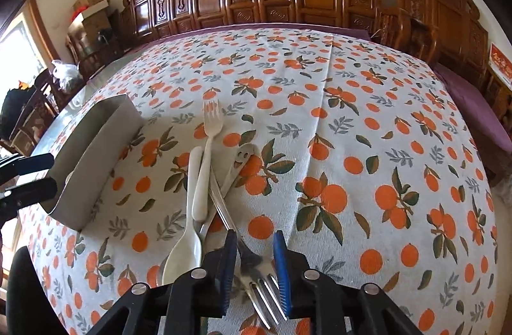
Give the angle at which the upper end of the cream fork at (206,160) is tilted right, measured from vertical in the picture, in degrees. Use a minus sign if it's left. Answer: 9
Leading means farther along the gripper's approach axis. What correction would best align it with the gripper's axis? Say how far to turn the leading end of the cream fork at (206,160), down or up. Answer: Turn it 39 degrees down.
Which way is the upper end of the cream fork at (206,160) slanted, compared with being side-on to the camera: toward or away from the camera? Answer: Away from the camera.
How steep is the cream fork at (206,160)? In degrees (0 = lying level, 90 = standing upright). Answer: 6 degrees.
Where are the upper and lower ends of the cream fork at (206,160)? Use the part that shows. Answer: (218,100) and (198,222)
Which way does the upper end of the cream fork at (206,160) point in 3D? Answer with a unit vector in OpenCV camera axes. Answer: [-0.05, -0.74, 0.67]
